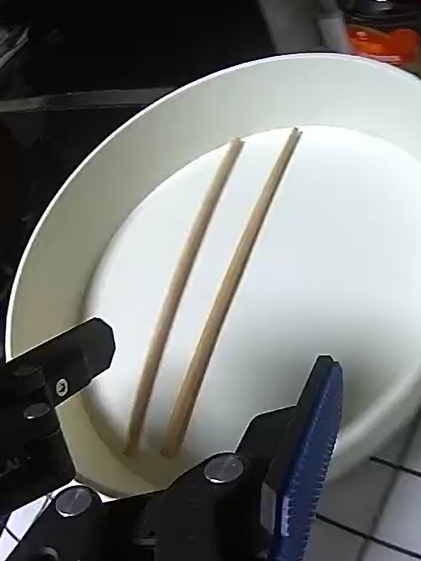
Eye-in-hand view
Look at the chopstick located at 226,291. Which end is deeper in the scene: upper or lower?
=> Upper.
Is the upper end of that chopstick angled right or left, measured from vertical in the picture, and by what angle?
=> Right by 22°.
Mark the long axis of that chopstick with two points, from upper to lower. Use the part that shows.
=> 298,129 and 168,457
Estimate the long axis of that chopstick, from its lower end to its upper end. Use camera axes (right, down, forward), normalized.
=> (0.37, -0.85, 0.38)
